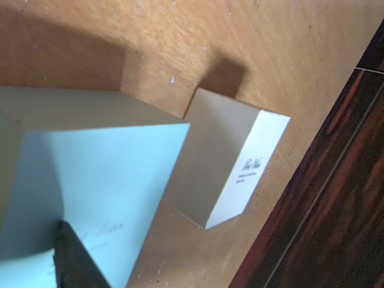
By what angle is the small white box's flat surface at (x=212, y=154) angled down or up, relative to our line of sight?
6° down.
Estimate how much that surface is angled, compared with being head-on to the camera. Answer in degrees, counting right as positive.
-15
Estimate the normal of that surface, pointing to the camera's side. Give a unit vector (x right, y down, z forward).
(-0.30, 0.08, -0.95)
